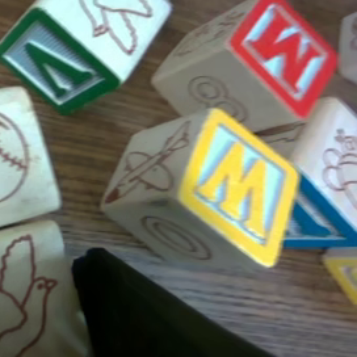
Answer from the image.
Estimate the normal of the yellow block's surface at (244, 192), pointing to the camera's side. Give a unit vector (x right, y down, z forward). x=0.65, y=-0.17, z=-0.74
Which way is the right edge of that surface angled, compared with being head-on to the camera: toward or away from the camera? away
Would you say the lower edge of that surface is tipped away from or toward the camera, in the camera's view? toward
